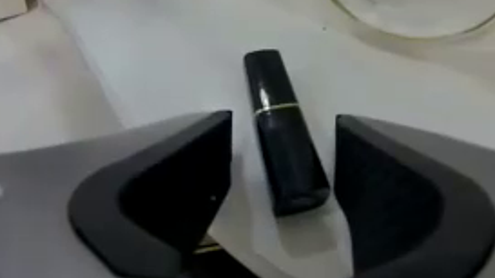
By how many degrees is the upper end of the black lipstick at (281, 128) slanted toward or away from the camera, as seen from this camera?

Away from the camera by 32°.

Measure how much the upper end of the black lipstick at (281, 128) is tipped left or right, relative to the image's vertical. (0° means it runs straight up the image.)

Left by 15°.

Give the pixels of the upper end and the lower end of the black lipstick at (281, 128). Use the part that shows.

(260, 49) and (305, 212)

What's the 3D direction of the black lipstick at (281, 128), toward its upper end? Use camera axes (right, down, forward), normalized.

[-0.15, -0.86, 0.49]

